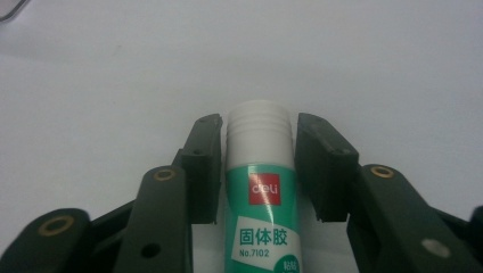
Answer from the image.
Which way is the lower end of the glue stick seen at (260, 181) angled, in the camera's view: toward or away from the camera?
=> toward
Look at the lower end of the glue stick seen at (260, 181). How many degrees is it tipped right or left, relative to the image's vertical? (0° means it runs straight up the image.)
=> right by 1 degree
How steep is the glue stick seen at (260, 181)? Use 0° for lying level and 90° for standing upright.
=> 0 degrees
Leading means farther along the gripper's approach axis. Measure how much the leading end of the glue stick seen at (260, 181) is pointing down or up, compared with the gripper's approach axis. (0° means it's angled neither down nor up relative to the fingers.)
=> up by 46 degrees
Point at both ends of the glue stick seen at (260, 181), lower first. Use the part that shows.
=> (261, 272) and (258, 100)
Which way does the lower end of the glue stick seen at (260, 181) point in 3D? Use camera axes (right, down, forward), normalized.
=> x=-0.02, y=0.89, z=-0.45
